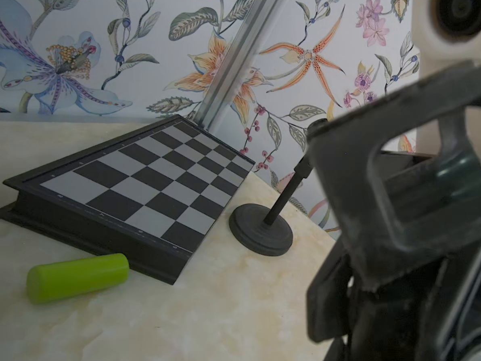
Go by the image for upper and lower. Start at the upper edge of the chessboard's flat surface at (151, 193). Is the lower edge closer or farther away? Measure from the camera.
Closer.
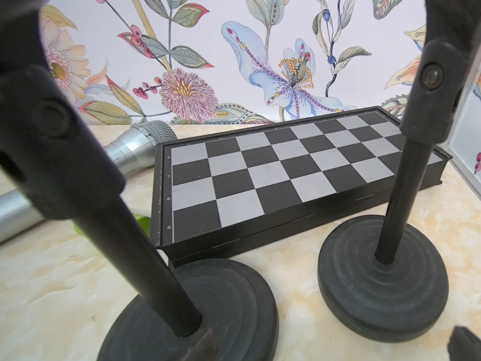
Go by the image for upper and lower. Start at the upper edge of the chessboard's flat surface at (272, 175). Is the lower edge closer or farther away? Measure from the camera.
Closer.
